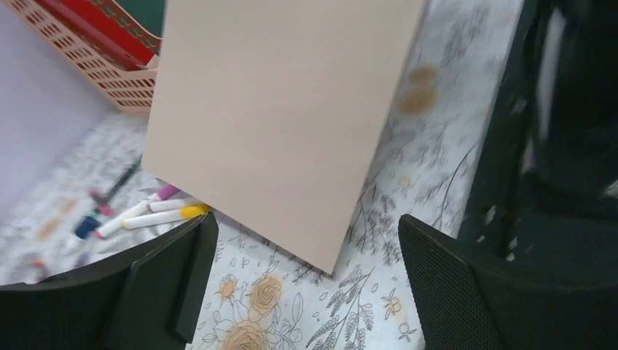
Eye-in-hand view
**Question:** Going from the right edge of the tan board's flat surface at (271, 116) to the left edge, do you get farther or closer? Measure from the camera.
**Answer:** Farther.

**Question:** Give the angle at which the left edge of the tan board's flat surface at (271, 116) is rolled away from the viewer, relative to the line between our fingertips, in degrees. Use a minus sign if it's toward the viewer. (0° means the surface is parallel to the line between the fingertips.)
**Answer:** 28

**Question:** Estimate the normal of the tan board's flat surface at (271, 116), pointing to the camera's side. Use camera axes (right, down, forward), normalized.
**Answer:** (-0.48, 0.02, -0.88)

